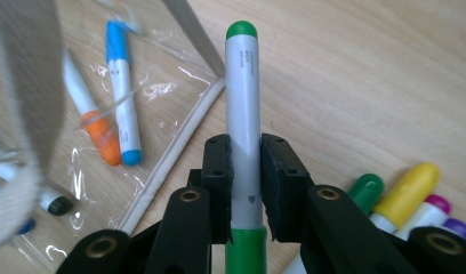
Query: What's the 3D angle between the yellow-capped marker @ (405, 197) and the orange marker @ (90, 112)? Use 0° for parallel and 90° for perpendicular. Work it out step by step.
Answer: Ends: lower (378, 227); upper (434, 165)
Axis, upper to lower (right, down, forward): [-0.71, 0.70, -0.10]
Other ends: upper (60, 51); lower (117, 165)
Other axis, lower to upper: [-0.55, -0.79, 0.26]
Result: 79°.
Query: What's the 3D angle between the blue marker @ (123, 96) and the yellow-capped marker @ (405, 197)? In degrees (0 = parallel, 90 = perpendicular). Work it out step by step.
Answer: Ends: upper (111, 21); lower (133, 165)
Axis, lower to upper (right, down, forward): [-0.26, -0.93, 0.27]
Other ends: upper (434, 165); lower (378, 227)
Other axis, lower to upper: [0.71, -0.70, 0.10]
Result: 60°.
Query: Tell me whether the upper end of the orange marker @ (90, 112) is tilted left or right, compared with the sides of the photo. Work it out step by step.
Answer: Ends: upper (60, 51); lower (117, 165)
Result: Left.
